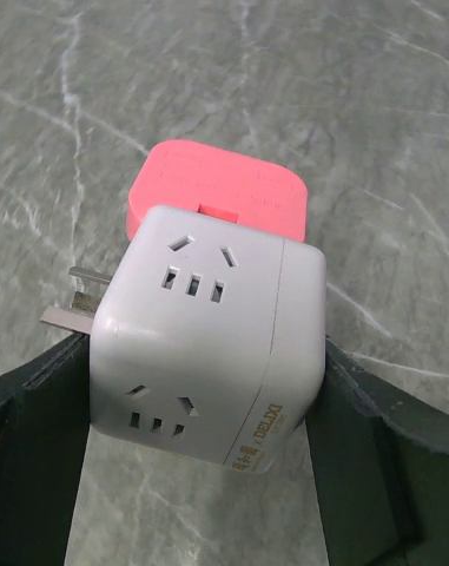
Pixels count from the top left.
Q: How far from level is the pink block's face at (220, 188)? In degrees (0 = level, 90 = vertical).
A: 21°
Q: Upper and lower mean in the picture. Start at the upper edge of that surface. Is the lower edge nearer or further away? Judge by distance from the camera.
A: Nearer
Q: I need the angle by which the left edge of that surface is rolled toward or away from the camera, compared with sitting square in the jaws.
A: 10° toward the camera
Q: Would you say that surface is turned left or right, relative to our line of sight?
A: Right
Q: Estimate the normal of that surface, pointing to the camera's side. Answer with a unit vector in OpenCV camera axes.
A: (0.18, -0.63, -0.75)
